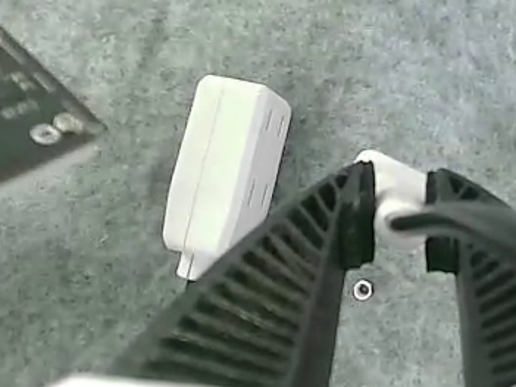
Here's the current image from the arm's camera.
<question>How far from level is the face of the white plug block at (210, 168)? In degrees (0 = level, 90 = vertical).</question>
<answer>4°</answer>
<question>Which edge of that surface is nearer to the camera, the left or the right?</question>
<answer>Right</answer>
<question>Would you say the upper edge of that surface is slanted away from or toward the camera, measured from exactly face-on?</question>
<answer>Away</answer>
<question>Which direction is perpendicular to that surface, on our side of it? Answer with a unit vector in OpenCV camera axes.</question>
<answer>[-0.37, -0.12, -0.92]</answer>
